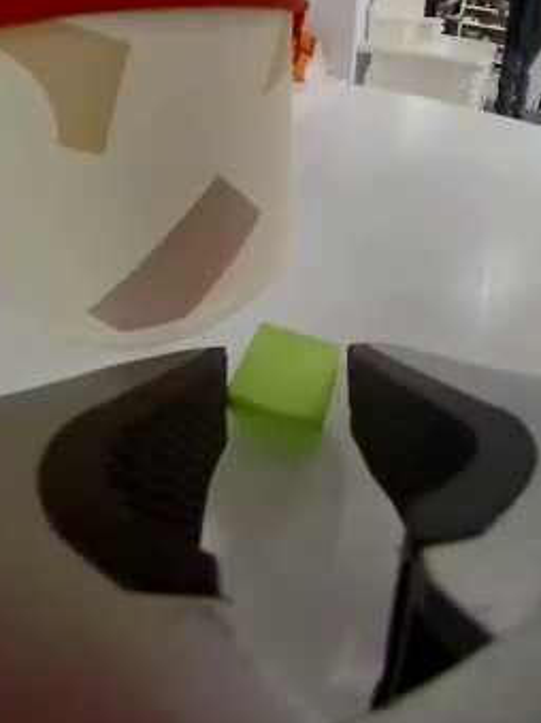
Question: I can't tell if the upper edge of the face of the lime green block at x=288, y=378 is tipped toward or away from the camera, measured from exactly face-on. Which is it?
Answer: away

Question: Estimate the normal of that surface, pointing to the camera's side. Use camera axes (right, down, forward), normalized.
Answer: x=0.04, y=-0.46, z=-0.89

